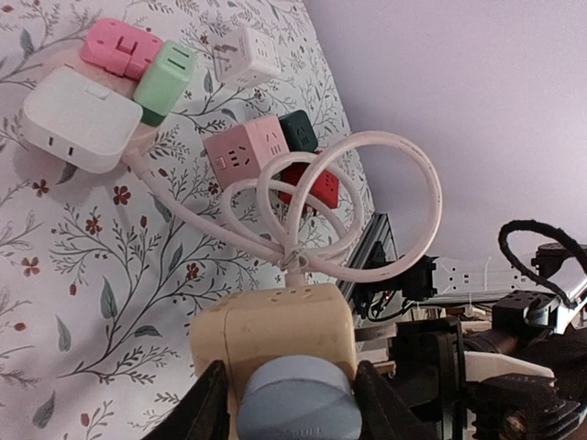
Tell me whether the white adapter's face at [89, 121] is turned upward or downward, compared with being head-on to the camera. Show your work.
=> Normal (right, down, forward): (0.64, -0.36, -0.68)
Result: up
